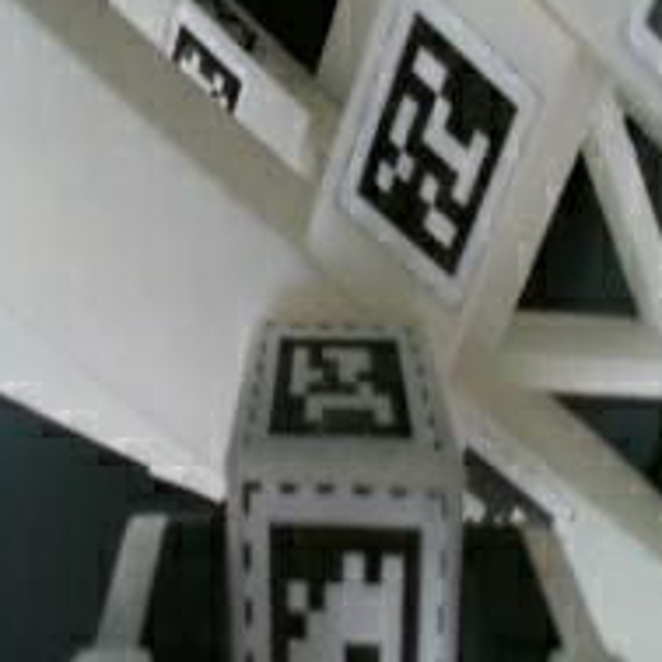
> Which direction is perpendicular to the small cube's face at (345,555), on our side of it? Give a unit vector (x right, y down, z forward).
(0.02, 0.36, -0.93)
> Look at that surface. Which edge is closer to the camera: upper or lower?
The upper edge
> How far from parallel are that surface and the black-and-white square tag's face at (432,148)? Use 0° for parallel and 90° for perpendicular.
3°
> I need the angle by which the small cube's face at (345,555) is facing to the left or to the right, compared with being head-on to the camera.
To the right by 2°
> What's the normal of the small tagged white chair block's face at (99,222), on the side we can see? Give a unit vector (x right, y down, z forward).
(0.04, 0.39, -0.92)
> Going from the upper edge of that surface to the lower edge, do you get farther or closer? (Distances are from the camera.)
Farther
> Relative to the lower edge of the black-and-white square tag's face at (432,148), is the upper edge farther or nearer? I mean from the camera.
Nearer
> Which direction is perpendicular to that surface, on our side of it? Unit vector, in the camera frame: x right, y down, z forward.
(0.02, 0.41, -0.91)
